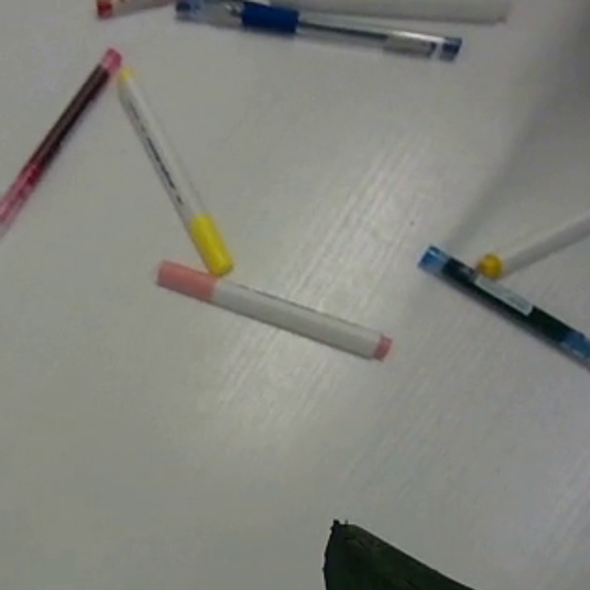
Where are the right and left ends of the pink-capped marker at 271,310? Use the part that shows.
388,351 and 158,270
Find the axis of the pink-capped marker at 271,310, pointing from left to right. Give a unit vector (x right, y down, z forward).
x=0.94, y=0.34, z=-0.03
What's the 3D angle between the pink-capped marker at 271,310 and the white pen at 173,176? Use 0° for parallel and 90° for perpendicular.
42°
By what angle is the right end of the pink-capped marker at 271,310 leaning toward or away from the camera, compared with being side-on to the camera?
toward the camera by 3°
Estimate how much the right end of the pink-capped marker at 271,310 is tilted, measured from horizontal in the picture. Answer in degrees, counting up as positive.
-19
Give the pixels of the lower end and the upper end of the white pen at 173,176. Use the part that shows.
225,273 and 117,71
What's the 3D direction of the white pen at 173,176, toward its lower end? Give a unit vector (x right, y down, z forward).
x=0.47, y=0.85, z=-0.24
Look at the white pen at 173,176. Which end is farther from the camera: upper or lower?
the upper end
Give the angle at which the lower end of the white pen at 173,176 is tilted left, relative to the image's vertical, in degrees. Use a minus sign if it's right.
-28
